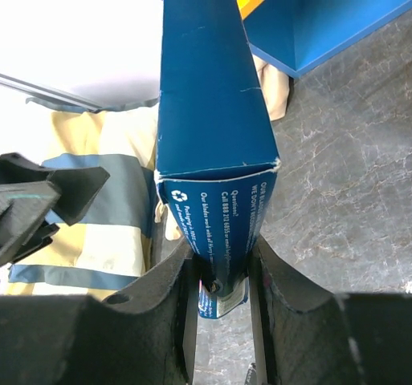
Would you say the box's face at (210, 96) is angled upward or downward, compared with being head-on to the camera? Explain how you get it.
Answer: Normal (right, down, forward): x=-0.09, y=-0.55, z=-0.83
Result: Up.
